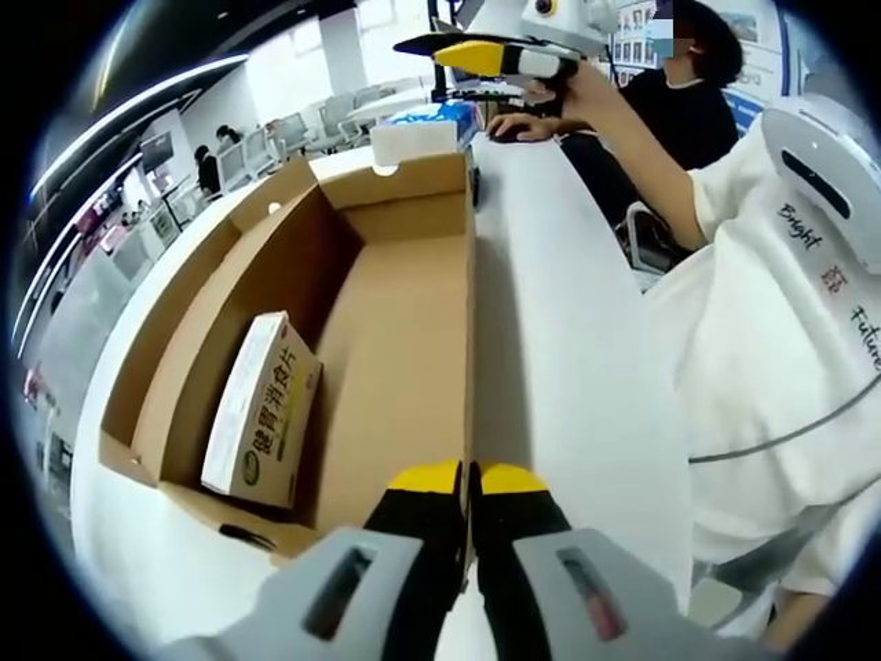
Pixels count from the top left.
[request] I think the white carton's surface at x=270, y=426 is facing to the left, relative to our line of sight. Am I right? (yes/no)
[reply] no
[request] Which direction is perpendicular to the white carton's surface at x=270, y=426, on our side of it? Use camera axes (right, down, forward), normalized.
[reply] (0.99, 0.00, -0.10)
